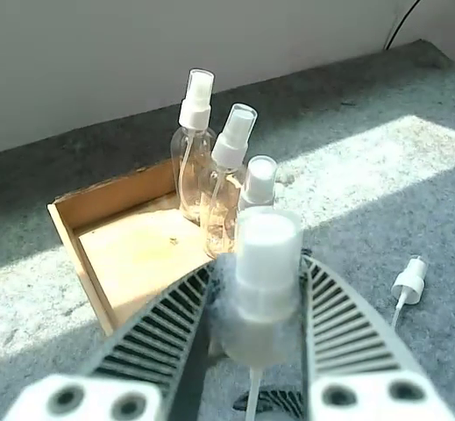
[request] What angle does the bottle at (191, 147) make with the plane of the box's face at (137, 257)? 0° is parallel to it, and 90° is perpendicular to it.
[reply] 82°
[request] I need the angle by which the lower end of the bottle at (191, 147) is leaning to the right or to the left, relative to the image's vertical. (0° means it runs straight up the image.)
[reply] 7° to the left
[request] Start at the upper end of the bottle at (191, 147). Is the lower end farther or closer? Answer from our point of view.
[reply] farther
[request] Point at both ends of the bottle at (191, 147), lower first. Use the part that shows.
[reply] (183, 220) and (201, 69)
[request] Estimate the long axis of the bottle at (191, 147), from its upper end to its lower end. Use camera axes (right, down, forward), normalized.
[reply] [-0.16, 0.71, 0.68]
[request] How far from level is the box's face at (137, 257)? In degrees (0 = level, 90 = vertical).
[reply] 1°
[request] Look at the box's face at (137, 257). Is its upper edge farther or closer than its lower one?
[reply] farther
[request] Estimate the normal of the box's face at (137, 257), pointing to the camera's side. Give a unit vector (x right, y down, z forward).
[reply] [0.06, -0.66, -0.75]
